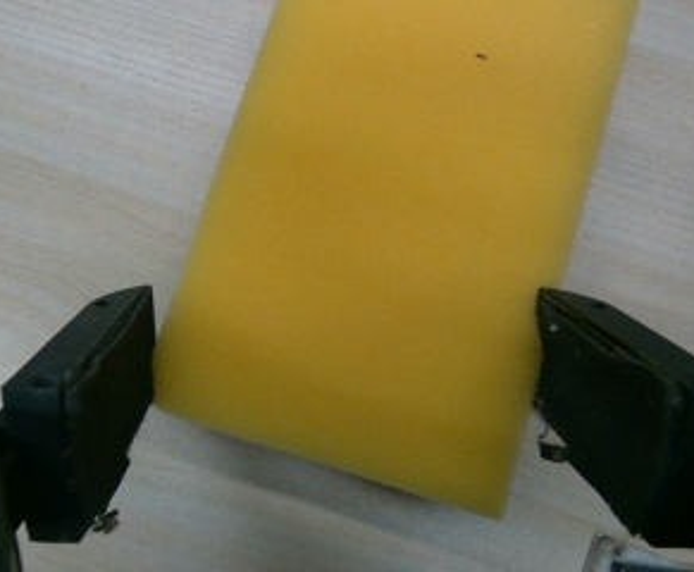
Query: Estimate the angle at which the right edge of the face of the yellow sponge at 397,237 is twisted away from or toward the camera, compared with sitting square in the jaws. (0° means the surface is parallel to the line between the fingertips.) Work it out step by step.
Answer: Normal (right, down, forward): [0.03, -0.14, -0.99]
Line between the fingertips: [0.99, 0.01, 0.11]
Result: toward the camera by 5°
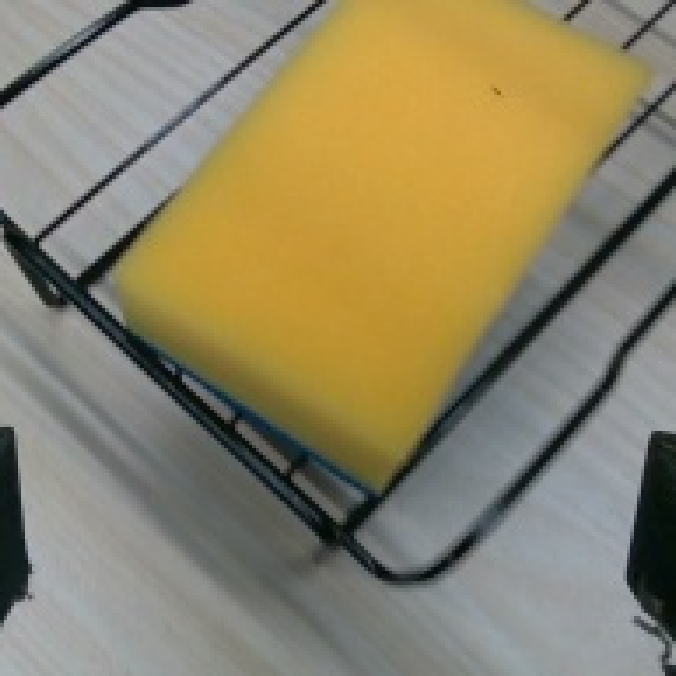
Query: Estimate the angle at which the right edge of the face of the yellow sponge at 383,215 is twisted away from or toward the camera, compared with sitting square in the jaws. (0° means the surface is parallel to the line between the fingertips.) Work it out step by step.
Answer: Normal (right, down, forward): [0.09, -0.40, -0.91]
Line between the fingertips: [0.99, 0.01, 0.11]
Result: toward the camera by 1°
